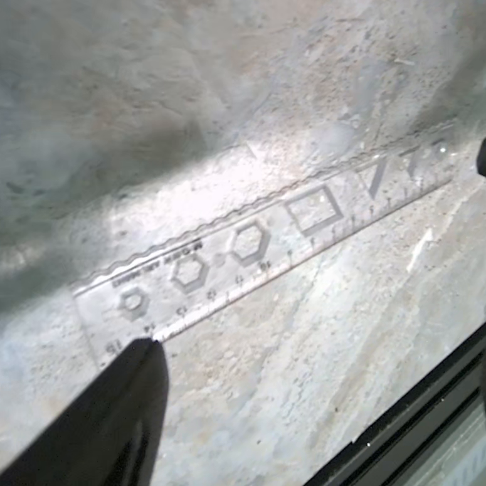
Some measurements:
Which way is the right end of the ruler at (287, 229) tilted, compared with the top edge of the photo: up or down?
Up.
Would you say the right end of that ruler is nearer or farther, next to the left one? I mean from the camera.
Farther.
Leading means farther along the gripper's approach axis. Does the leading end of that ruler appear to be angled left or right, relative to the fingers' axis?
Right.
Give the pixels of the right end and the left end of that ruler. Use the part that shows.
(458, 137) and (86, 336)
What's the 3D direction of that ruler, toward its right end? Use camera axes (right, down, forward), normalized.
(0.88, -0.41, 0.25)
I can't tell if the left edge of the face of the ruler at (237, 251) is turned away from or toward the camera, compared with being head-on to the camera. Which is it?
Toward.
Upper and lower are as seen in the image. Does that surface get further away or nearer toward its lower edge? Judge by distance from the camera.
Further away.
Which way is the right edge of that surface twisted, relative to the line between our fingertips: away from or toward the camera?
Away.
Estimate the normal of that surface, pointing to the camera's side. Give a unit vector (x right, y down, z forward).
(0.44, 0.46, -0.77)
